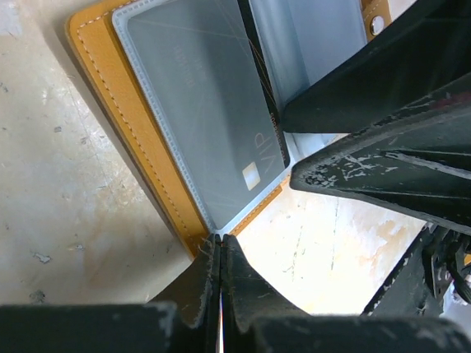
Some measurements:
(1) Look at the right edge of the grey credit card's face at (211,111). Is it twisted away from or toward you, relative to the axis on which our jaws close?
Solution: away
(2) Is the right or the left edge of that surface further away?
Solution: right
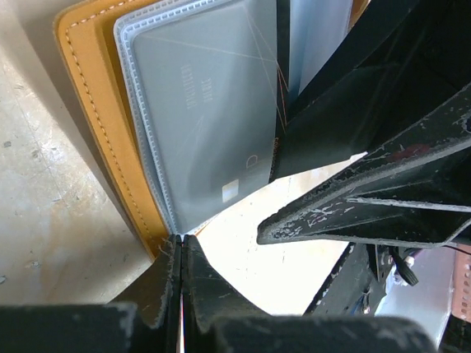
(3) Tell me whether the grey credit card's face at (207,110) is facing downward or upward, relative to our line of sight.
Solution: down
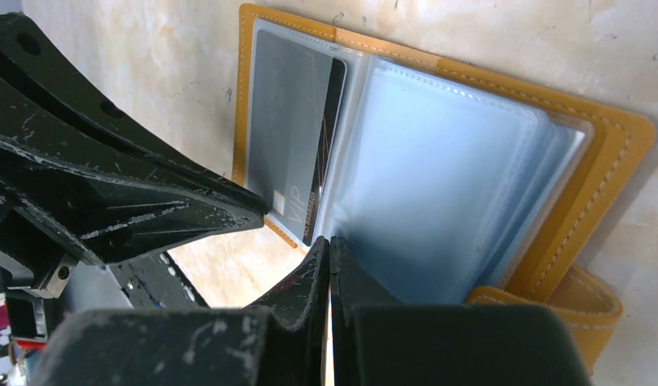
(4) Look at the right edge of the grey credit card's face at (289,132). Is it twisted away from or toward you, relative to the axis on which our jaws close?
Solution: toward
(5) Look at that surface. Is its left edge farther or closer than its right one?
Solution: farther
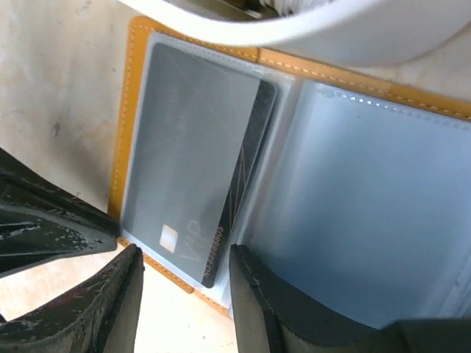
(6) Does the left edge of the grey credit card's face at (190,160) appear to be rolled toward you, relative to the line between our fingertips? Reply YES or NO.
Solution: NO
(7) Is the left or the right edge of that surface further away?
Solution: left
